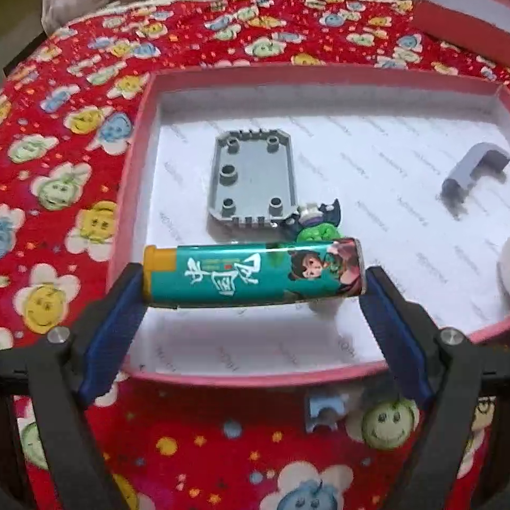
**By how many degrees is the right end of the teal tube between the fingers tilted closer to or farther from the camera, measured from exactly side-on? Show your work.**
Ends: right 363,266; left 143,278
Axis, left to right (right, down, forward): x=1.00, y=-0.06, z=0.03
Result: farther from the camera by 1 deg

